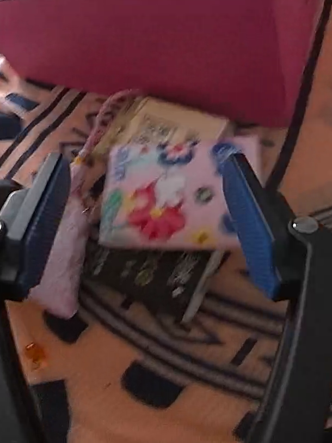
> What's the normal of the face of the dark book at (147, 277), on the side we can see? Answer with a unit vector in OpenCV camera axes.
[-0.31, -0.28, -0.91]
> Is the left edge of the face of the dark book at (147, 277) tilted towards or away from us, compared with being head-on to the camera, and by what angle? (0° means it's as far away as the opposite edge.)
21 degrees away
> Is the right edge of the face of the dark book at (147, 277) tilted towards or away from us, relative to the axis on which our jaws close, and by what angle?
21 degrees towards
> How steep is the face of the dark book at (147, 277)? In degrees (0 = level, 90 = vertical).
2 degrees
